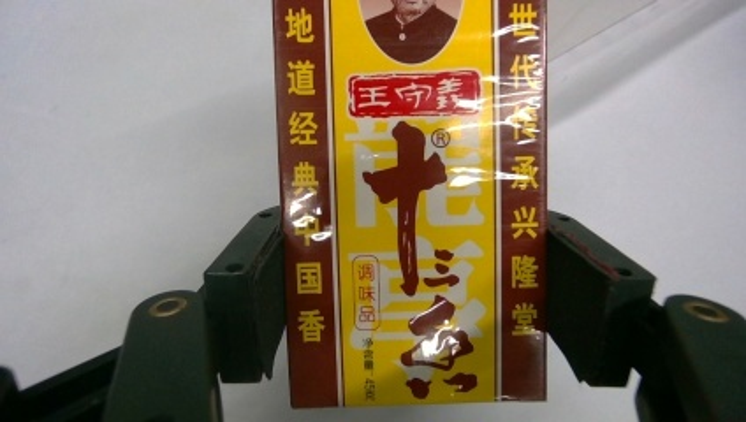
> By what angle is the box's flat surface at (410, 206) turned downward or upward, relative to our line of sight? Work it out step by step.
Normal (right, down, forward): (0.00, 0.06, -1.00)
Result: Down by 3°
